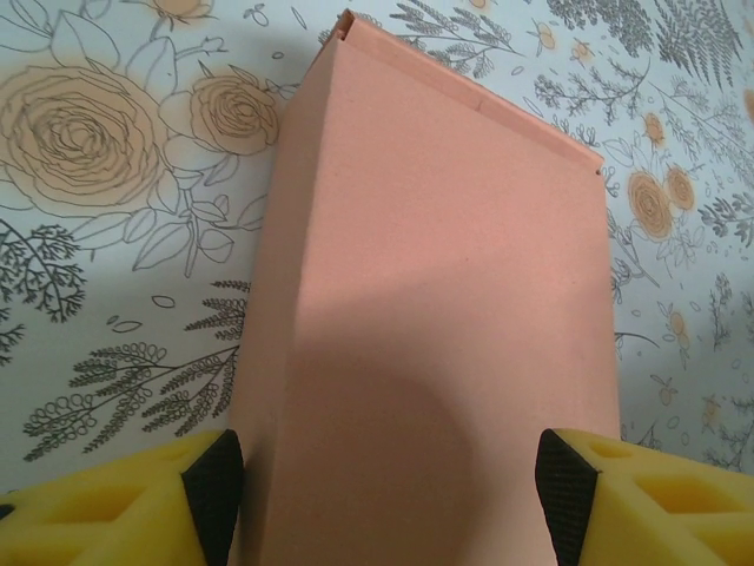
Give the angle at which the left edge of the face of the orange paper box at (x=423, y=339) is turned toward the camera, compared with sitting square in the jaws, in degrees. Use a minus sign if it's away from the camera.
31
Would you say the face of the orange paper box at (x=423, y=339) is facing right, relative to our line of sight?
yes
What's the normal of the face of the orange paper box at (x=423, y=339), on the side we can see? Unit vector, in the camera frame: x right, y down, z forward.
x=0.49, y=-0.21, z=-0.85
